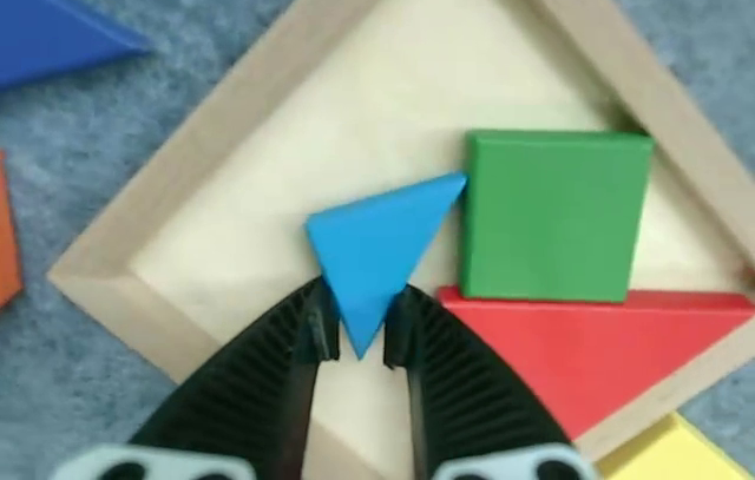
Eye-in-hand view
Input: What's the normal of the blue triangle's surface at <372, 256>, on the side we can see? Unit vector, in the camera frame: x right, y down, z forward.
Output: (0.02, 0.43, -0.90)
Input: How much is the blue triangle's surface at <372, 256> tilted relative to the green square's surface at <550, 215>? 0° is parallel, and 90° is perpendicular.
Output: 4°
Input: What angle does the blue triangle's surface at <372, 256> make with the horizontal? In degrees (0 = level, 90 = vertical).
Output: 4°
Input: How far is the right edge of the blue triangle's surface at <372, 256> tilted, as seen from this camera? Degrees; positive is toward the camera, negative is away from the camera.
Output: -1
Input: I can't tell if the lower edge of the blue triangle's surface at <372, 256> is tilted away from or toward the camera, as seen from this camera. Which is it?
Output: Away from the camera
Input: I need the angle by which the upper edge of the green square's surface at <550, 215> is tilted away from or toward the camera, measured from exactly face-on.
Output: Toward the camera by 22°
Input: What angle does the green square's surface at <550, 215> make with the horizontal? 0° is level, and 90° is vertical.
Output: 1°
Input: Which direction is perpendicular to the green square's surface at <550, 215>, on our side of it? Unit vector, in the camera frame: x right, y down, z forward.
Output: (-0.04, 0.40, -0.92)
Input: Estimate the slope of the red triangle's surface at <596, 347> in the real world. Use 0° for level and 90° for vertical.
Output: 2°
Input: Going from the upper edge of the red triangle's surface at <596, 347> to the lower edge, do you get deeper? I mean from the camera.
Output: Yes
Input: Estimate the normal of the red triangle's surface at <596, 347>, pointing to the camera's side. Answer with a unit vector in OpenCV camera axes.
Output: (-0.02, 0.42, -0.91)
